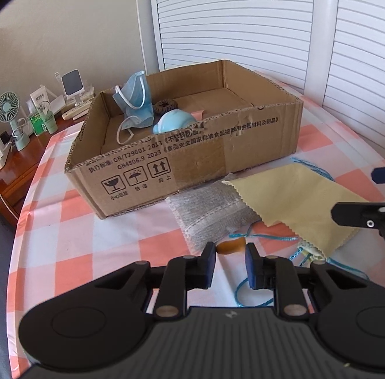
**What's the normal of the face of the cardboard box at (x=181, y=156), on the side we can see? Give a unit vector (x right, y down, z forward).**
(0.28, 0.67, -0.69)

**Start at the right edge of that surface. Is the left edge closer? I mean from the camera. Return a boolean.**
true

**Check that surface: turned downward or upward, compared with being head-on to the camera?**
downward

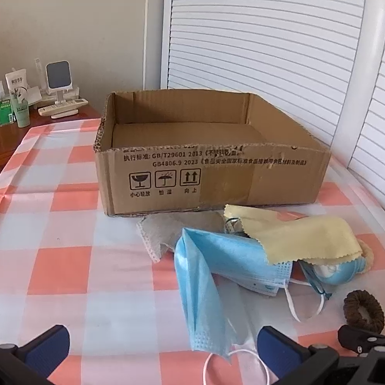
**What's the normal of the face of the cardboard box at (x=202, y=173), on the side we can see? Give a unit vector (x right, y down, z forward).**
(0.21, 0.56, -0.80)

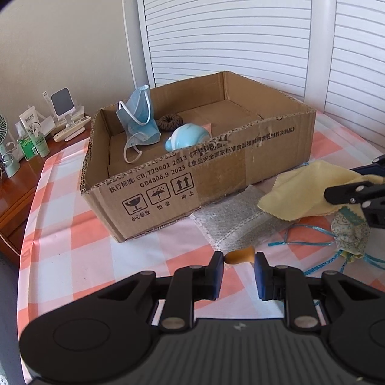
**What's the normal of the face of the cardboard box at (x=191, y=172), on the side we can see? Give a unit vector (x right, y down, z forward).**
(0.35, 0.60, -0.72)

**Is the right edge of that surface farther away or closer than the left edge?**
farther away

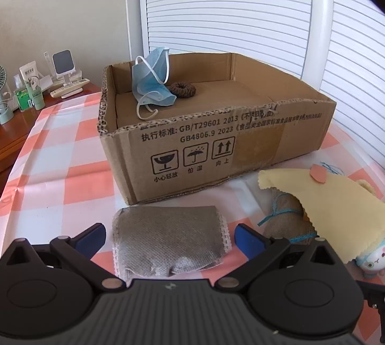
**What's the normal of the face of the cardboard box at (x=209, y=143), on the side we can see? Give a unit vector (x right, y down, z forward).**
(0.37, 0.66, -0.65)

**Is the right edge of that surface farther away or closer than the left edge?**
farther away

